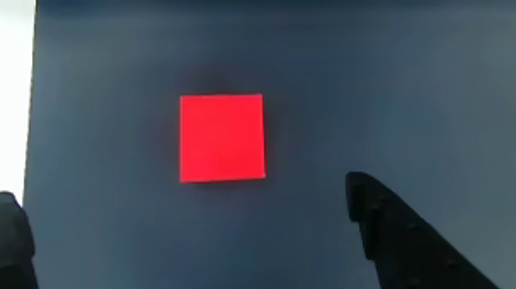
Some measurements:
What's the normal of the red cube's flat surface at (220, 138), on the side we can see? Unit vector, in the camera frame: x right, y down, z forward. [0.09, 0.00, -1.00]
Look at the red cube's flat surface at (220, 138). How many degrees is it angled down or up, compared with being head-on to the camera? 1° up
